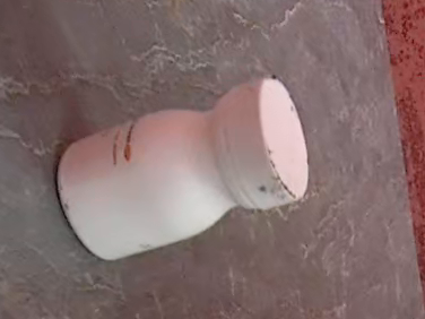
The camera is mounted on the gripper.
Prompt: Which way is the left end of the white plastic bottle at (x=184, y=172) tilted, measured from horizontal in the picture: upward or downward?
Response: Downward

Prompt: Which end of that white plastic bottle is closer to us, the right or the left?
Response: The right end

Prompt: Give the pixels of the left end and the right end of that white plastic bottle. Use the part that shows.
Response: (x=64, y=211) and (x=302, y=133)

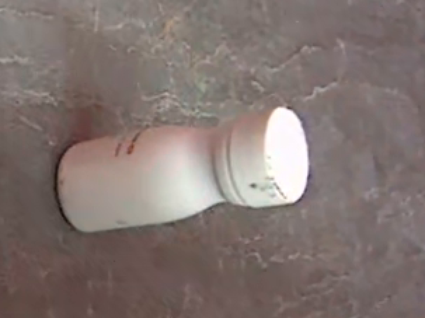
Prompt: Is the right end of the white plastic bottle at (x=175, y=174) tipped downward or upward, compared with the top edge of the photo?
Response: Upward

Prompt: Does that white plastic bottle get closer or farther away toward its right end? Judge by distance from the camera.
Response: Closer

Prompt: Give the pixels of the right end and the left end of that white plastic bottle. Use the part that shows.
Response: (x=307, y=148) and (x=58, y=196)

